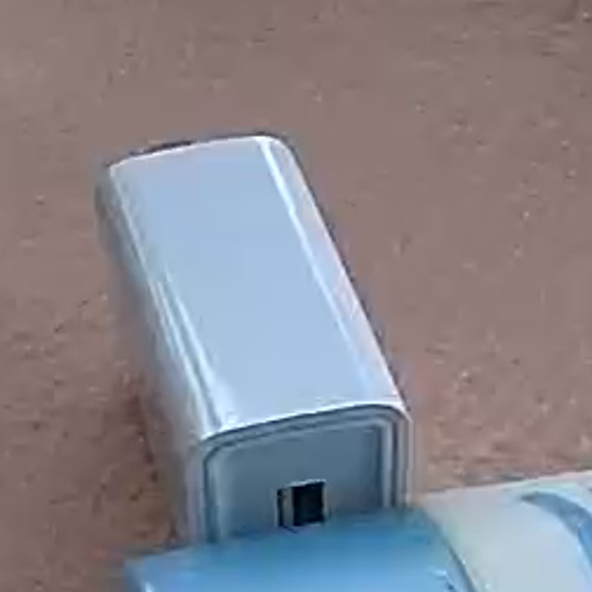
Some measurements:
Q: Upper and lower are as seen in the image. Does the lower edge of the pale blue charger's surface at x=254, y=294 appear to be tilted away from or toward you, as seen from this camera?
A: Toward.
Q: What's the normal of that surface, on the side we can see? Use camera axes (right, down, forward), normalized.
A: [0.01, -0.75, -0.66]
